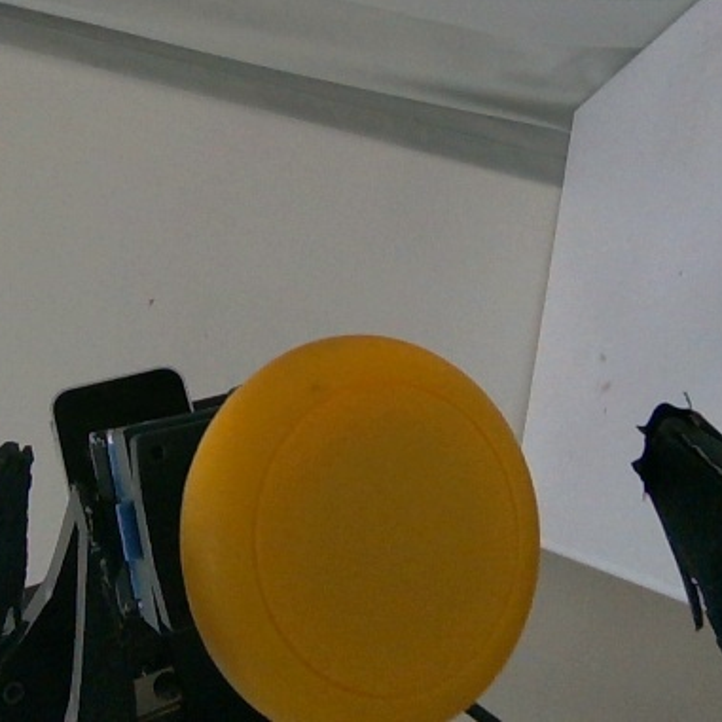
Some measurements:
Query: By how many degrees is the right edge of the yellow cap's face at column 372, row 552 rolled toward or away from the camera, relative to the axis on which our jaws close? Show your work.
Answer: Normal (right, down, forward): x=0.27, y=-0.02, z=-0.96
Line between the fingertips: x=0.99, y=0.01, z=0.16
Result: Away from the camera by 6°.
